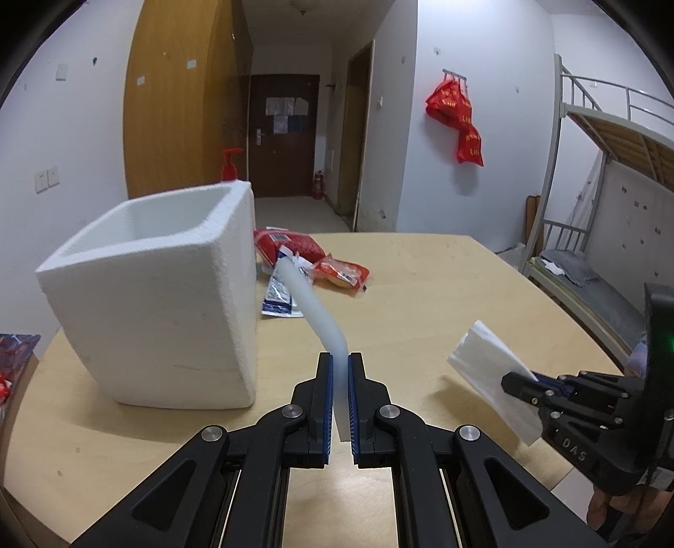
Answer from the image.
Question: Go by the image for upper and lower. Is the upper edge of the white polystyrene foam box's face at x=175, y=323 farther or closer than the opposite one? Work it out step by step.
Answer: Normal (right, down, forward): [0.20, 0.50, -0.84]
Result: closer

